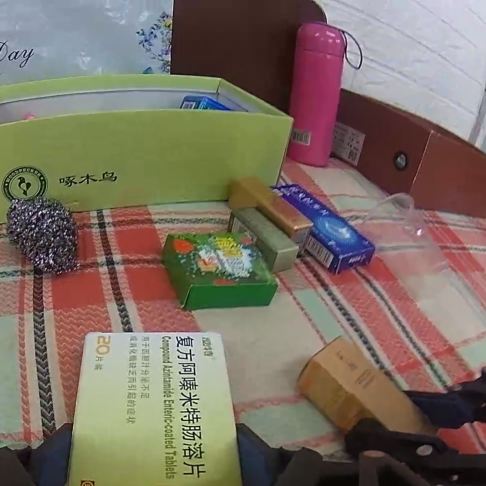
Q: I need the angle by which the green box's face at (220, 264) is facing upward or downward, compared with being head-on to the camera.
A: 54 deg upward
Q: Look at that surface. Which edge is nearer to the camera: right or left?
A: the left edge
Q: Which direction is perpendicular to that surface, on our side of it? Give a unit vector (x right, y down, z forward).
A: x=0.24, y=-0.83, z=-0.51
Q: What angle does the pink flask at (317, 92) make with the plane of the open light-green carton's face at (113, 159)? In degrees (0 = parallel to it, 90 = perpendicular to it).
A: 9 deg
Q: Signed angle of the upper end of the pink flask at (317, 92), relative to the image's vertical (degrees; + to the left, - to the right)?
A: -7
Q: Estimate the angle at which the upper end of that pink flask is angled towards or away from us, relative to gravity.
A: 5 deg away from us
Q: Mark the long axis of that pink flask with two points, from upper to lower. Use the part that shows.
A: (324, 22) and (306, 164)
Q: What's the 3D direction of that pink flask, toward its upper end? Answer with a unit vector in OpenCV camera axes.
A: x=0.14, y=-0.88, z=-0.46
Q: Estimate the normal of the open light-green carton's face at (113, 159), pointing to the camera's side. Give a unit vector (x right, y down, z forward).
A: x=0.42, y=0.60, z=-0.68
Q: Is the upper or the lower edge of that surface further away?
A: the lower edge
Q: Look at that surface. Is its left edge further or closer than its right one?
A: closer
